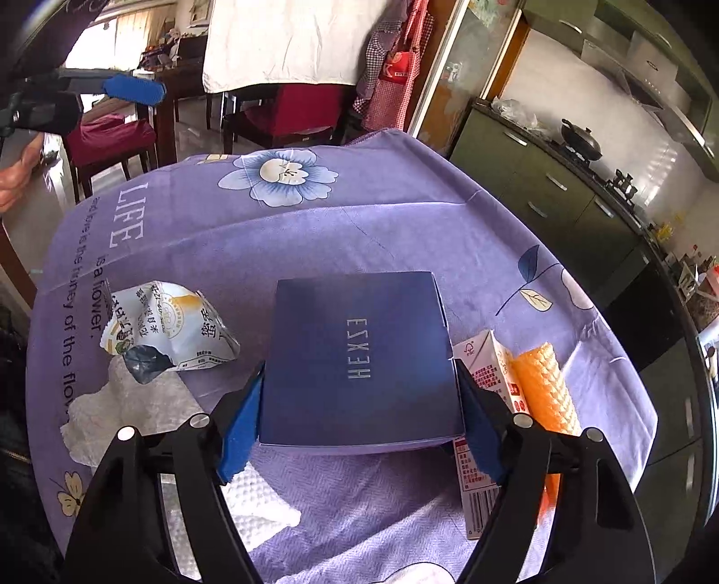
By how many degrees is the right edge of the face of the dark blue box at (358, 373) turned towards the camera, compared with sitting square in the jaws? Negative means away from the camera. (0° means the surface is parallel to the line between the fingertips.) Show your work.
Normal (right, down, forward): [-0.03, -0.61, -0.79]
Line between the fingertips: [1.00, 0.00, 0.01]
Result: 3

